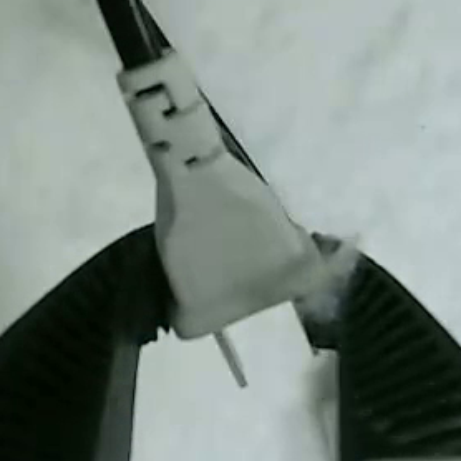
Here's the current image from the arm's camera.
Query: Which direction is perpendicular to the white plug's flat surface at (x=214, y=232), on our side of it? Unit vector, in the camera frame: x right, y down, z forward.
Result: (-0.04, 0.34, -0.94)
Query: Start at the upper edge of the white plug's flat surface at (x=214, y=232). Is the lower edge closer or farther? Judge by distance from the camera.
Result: Farther.
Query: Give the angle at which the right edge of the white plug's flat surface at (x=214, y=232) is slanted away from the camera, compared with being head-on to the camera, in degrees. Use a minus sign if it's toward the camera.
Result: -4
